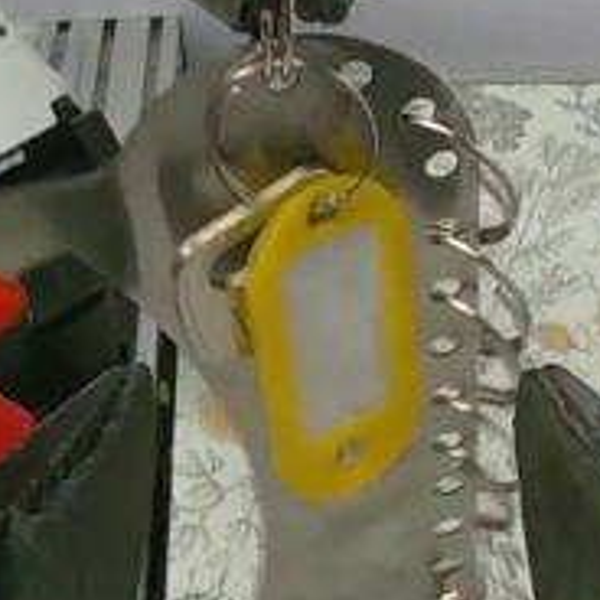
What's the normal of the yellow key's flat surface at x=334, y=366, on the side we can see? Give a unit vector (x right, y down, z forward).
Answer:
x=0.29, y=0.42, z=-0.86
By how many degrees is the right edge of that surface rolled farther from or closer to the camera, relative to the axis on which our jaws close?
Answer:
farther by 19°
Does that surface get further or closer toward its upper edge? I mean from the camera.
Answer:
closer
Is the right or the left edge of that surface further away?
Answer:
right
